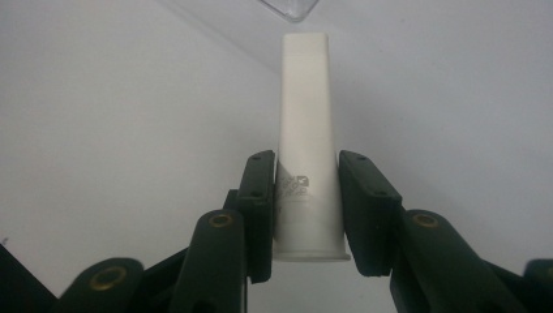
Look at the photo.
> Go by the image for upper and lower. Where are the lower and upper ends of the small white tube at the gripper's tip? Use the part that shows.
<311, 260> and <302, 33>
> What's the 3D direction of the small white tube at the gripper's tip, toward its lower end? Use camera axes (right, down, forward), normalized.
x=-0.01, y=0.90, z=-0.45
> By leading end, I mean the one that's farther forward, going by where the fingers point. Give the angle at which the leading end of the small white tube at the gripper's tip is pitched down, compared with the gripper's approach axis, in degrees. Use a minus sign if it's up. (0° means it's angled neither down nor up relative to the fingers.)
-46
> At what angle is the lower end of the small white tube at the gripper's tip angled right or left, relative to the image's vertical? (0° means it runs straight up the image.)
2 deg right.
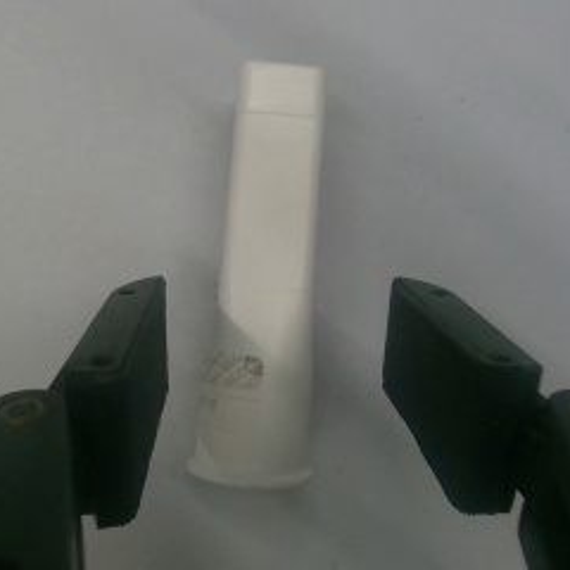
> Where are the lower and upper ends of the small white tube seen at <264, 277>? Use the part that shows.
<249, 486> and <279, 64>
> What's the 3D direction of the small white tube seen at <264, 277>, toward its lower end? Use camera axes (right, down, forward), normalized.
x=-0.06, y=0.99, z=-0.14
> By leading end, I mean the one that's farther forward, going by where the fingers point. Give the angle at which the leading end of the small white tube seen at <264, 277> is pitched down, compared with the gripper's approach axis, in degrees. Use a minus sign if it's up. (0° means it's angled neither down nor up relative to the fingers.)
-65
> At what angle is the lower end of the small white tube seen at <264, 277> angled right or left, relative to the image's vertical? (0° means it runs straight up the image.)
4 deg left.
